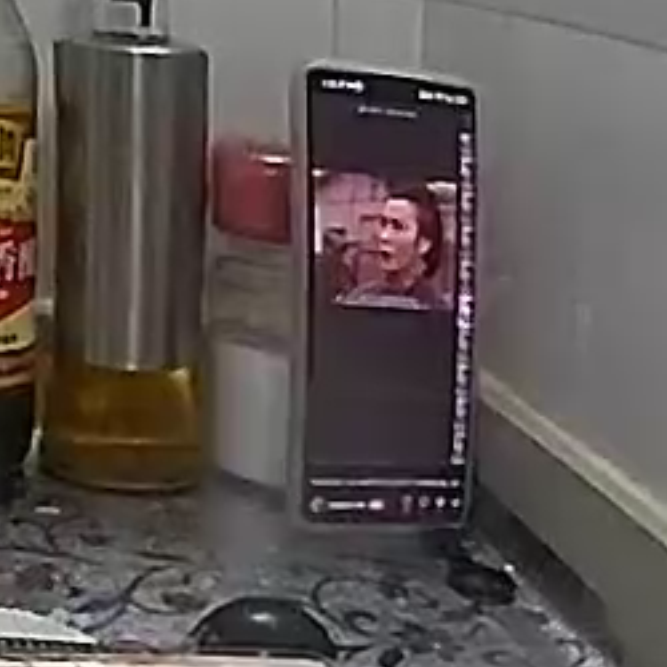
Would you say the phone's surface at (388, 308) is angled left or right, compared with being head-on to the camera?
Right
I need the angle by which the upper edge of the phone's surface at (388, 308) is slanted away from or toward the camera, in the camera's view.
9° toward the camera
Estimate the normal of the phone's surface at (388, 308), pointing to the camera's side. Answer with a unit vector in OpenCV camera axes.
[0.49, 0.14, -0.86]
